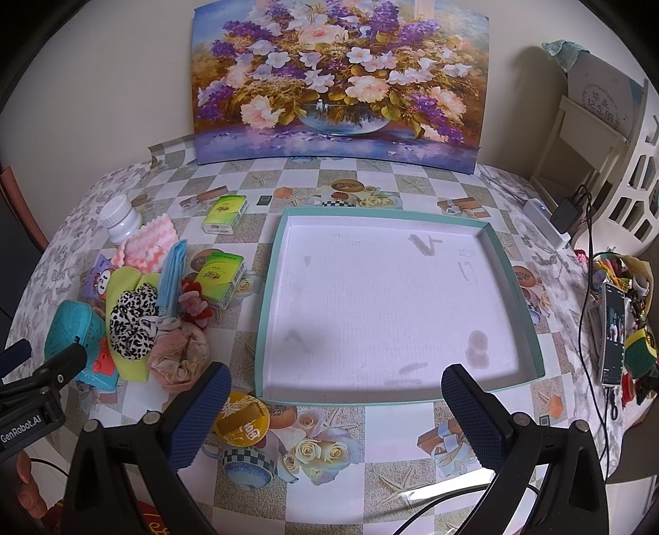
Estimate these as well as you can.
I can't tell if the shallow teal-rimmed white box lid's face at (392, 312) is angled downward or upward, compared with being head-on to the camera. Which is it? upward
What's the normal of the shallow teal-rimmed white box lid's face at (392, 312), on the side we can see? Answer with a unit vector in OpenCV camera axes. [0.00, -0.61, -0.79]
